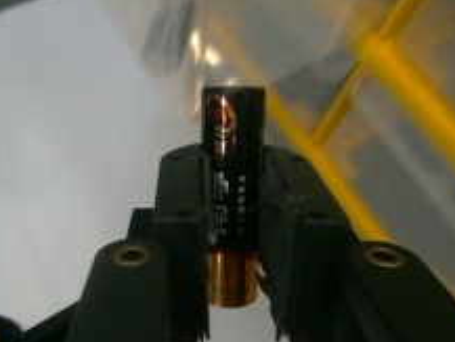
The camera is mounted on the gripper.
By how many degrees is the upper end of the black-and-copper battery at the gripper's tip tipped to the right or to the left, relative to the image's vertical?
0 deg
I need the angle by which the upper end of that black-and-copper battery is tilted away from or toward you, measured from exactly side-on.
toward by 15 deg
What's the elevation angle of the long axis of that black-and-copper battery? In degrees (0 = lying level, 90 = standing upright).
35 deg
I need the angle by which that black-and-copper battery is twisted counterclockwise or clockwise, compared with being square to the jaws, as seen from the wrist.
CCW by 2 deg
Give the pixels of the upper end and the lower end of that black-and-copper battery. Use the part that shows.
x=234, y=87 and x=235, y=307
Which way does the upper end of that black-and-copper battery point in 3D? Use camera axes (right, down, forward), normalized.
x=-0.01, y=-0.98, z=-0.20
